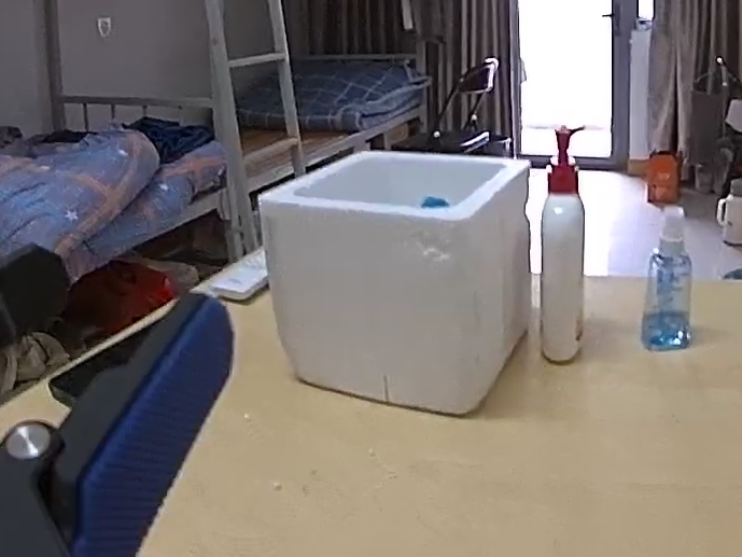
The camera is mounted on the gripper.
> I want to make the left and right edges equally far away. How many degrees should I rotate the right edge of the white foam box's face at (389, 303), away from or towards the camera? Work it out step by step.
Normal (right, down, forward): (-0.45, 0.37, -0.81)
Result: Turn it 28° away from the camera
